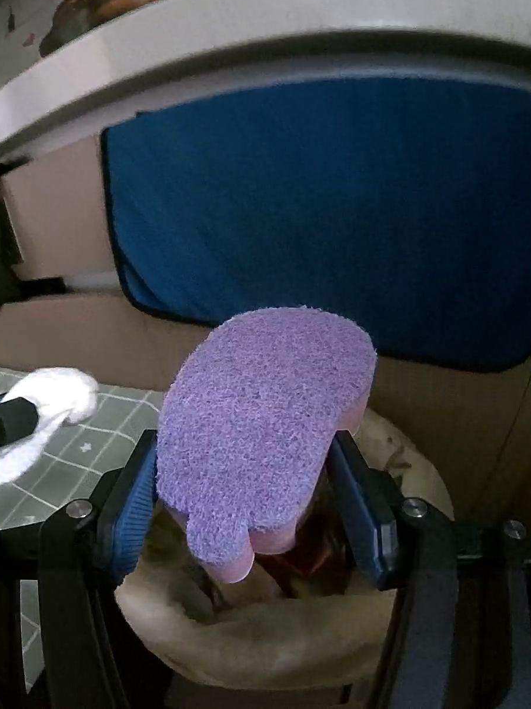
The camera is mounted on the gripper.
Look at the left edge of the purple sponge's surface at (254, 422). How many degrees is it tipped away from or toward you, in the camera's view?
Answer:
Away from me by 5°
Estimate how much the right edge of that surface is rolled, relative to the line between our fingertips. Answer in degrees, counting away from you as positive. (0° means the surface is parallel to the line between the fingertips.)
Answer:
-5
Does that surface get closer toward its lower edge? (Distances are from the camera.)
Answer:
Yes
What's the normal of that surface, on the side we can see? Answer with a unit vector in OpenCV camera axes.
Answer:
(-0.05, -0.72, -0.69)
